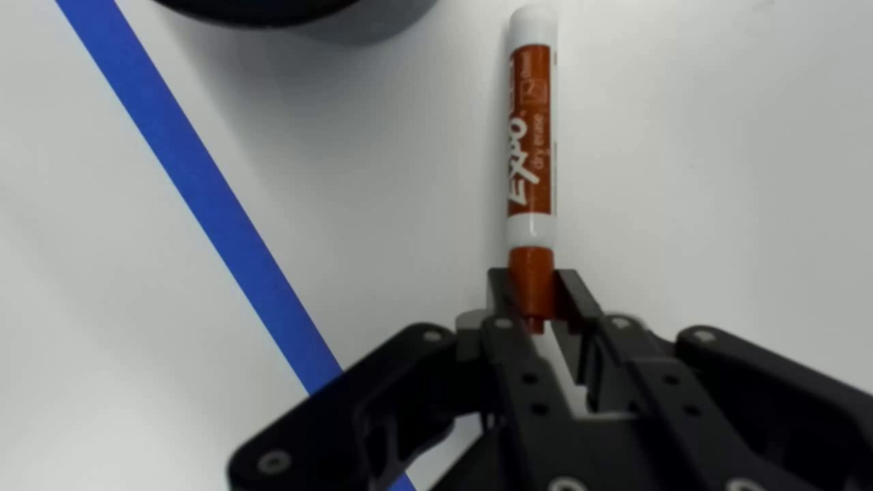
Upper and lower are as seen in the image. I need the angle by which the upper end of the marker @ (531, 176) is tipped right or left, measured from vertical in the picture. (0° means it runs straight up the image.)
0°

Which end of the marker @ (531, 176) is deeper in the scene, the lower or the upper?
upper

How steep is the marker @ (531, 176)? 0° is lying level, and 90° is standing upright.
25°

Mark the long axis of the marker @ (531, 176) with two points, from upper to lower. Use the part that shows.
(530, 4) and (532, 333)

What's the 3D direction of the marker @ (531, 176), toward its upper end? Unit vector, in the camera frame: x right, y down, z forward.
[0.02, -0.98, 0.17]

